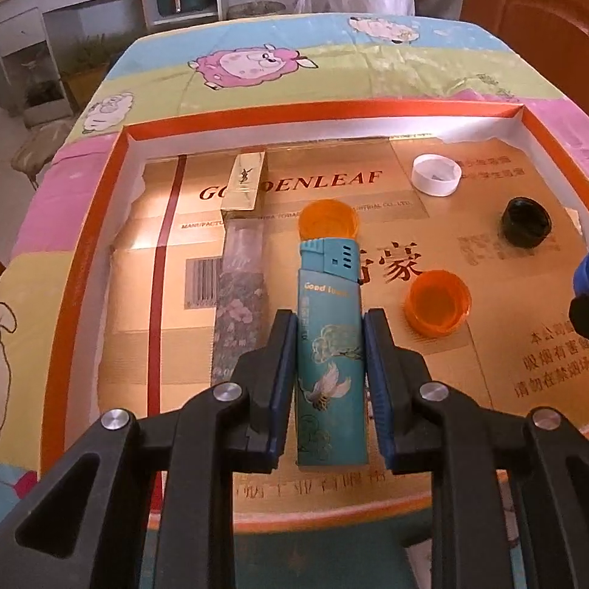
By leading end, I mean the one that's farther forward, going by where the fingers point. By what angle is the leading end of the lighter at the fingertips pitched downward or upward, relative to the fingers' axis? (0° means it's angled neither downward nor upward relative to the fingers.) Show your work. Ends: upper (329, 238); lower (335, 465)
Axis, lower to upper (right, down, forward): x=0.02, y=-0.93, z=0.38
Fingers: x=0.08, y=-0.44, z=0.89
Result: up by 42°
